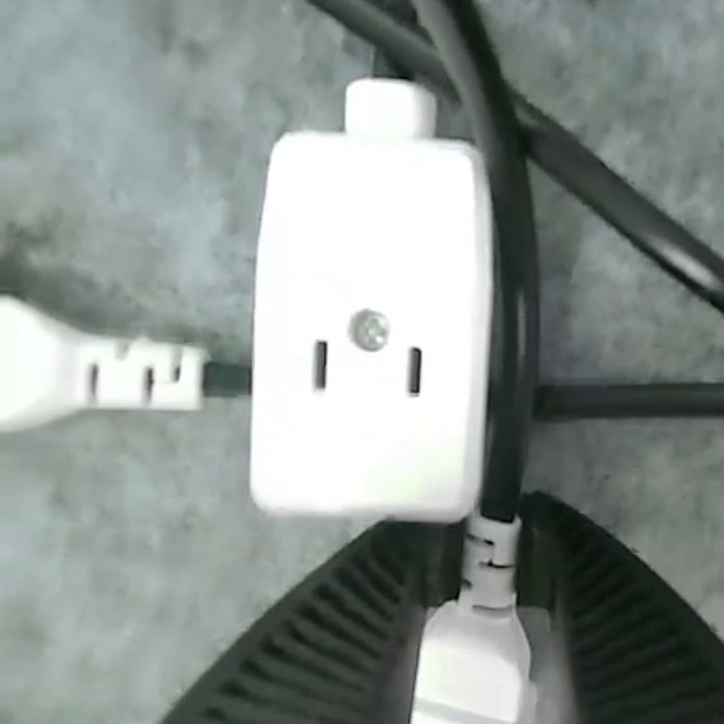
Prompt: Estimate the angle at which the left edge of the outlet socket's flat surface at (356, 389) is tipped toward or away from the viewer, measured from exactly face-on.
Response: Away by 14 degrees

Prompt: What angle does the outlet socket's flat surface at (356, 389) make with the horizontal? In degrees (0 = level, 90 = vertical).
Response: 7 degrees

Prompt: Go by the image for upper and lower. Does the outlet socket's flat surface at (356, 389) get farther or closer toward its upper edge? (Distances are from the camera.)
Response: Closer

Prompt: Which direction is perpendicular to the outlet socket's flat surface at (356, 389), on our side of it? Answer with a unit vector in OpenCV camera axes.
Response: x=-0.23, y=0.11, z=-0.97

